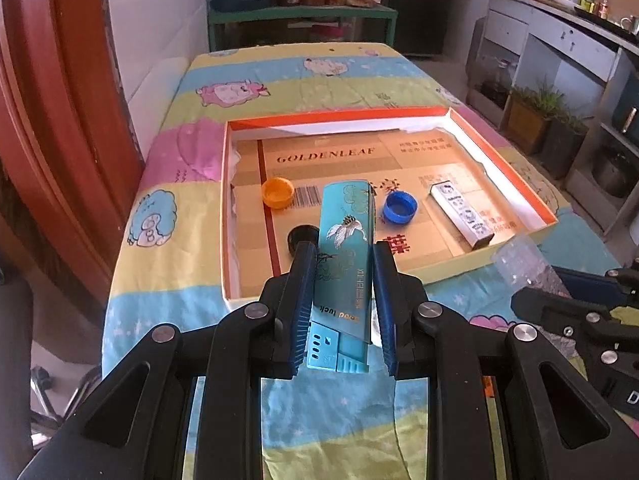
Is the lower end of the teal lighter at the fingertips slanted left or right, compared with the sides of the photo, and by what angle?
left by 5°

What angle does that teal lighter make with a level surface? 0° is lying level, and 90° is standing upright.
17°

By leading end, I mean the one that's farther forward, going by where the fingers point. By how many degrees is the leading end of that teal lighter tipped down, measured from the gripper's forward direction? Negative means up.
-40

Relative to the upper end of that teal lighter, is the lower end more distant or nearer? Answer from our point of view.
nearer

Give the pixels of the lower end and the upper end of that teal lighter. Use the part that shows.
335,371 and 352,179

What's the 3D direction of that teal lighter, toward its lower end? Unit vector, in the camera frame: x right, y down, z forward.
(-0.12, 0.93, -0.36)

